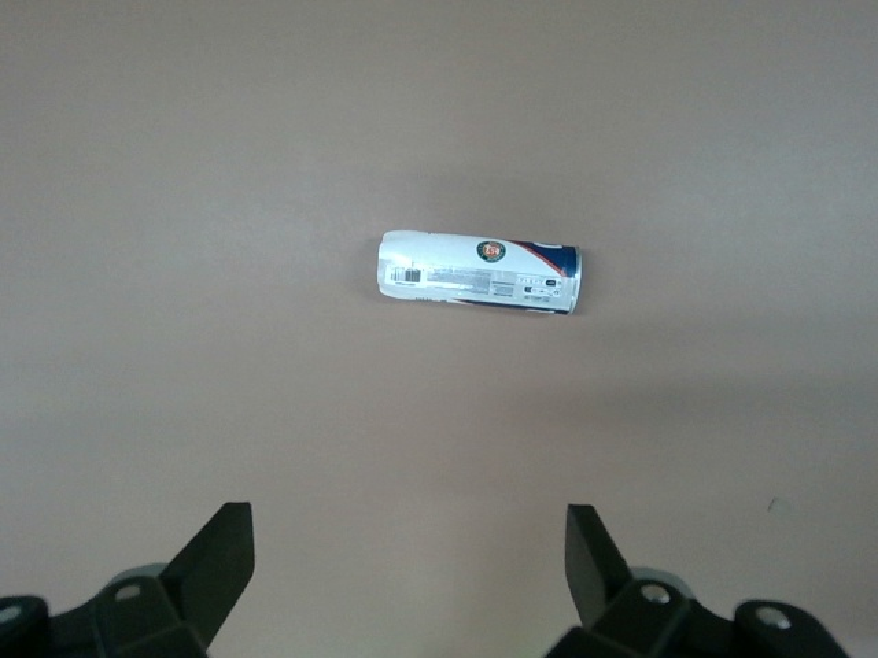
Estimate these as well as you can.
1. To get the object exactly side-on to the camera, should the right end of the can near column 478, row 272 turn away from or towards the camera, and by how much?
turn it away from the camera by 1 degree
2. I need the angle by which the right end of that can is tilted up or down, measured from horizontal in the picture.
down by 6 degrees
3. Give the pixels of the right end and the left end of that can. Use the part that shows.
column 580, row 283 and column 378, row 261
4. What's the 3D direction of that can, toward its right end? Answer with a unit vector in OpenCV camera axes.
x=0.99, y=0.12, z=-0.07
